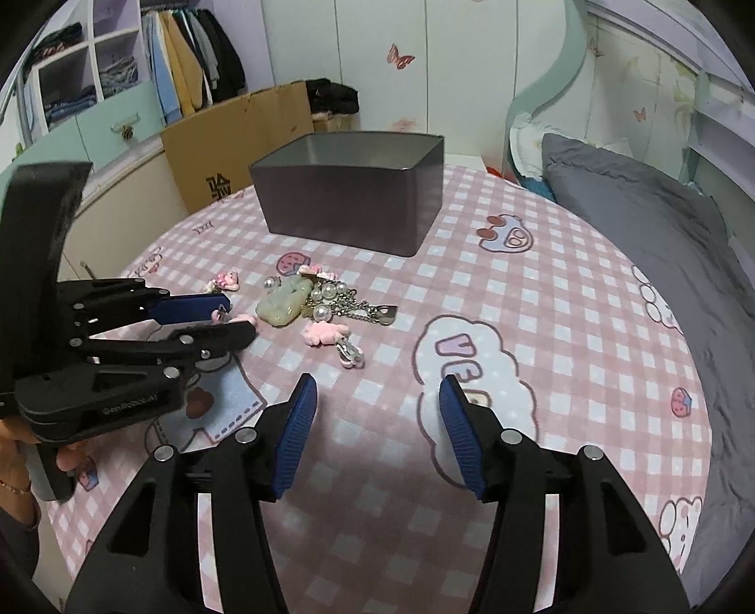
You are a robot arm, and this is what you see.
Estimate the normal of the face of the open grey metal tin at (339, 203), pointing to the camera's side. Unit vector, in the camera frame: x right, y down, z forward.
(-0.39, 0.70, -0.59)

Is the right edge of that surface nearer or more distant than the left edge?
nearer

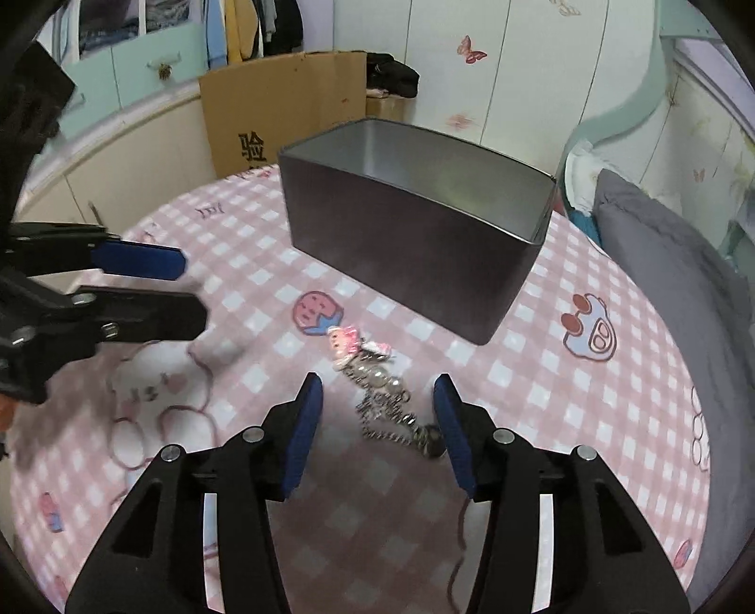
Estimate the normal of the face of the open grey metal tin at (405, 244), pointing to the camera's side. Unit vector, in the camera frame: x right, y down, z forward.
(-0.56, 0.63, -0.54)

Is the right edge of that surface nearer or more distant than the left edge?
nearer

